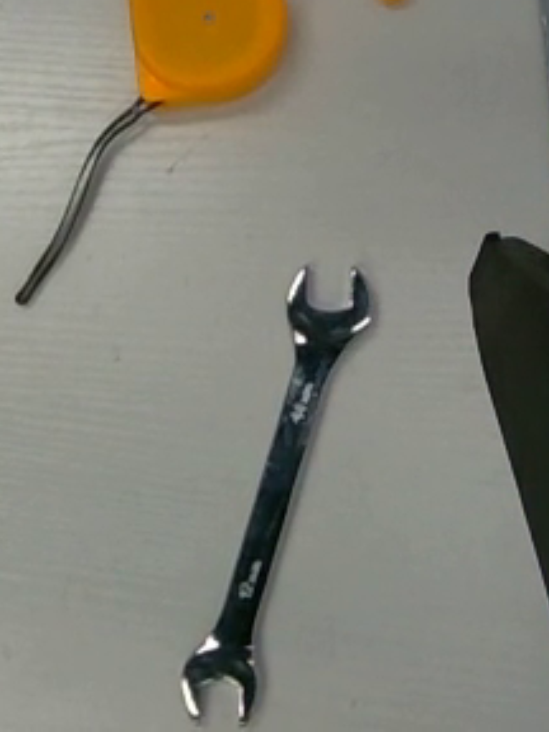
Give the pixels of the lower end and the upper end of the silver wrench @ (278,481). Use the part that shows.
(209,725) and (340,265)

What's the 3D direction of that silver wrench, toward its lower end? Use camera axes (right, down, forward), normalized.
[-0.29, 0.96, -0.03]

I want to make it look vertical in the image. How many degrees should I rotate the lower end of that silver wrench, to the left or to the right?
Turn it 16° to the right.

